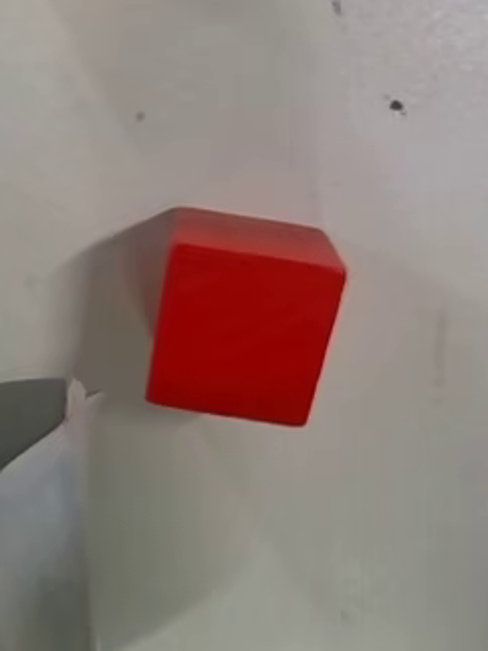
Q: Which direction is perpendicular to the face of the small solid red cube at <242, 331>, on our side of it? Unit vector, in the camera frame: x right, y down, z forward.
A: (0.06, 0.32, -0.95)
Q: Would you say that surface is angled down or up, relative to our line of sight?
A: Down
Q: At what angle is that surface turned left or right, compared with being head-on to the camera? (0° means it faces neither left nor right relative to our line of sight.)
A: 4° right
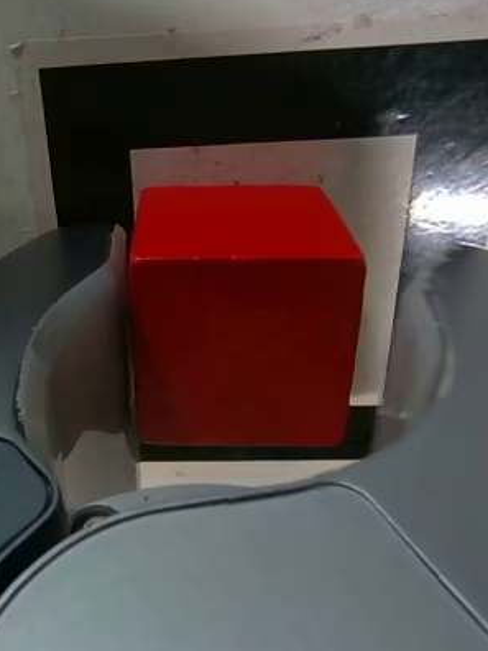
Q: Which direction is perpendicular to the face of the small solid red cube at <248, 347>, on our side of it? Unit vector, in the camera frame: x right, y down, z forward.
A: (0.09, 0.37, -0.93)
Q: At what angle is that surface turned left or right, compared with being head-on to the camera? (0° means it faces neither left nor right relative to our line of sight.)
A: 6° right
